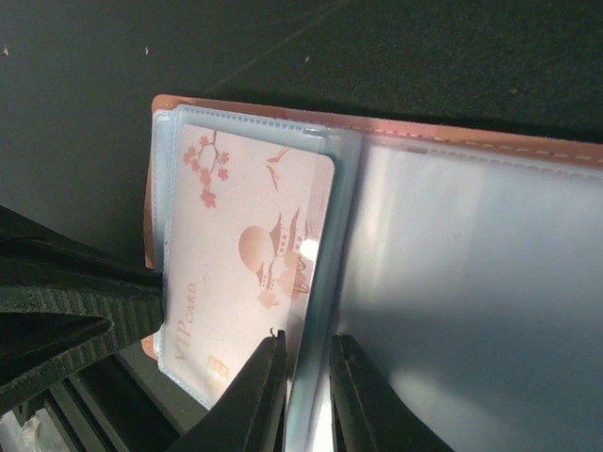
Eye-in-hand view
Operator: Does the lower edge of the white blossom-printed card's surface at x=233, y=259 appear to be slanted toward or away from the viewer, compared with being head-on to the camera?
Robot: Away
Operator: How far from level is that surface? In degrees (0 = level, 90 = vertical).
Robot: 3 deg
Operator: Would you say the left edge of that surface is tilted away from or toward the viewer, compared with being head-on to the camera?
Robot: Away
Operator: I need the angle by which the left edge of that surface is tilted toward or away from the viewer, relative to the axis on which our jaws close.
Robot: 33 deg away
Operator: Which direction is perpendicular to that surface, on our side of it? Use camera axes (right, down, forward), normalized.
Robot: [-0.55, 0.13, -0.82]
